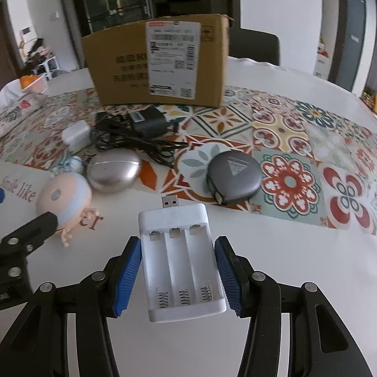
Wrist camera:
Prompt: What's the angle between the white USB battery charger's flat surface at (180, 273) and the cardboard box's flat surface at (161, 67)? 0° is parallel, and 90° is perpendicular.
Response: 85 deg

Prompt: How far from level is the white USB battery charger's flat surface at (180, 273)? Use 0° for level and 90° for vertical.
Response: 5 deg

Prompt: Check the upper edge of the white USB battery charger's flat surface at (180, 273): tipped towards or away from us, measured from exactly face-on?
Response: Away from us

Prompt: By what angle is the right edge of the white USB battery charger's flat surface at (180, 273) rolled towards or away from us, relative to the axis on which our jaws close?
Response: 2 deg towards us

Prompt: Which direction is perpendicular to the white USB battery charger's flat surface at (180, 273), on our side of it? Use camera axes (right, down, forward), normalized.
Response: [0.02, -0.64, -0.76]

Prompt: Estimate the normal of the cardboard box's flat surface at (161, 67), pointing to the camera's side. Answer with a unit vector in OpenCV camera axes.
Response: [-0.24, 0.79, -0.56]

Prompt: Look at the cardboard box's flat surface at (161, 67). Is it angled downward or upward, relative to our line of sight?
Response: Downward

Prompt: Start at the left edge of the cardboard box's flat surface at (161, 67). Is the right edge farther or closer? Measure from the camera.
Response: Closer

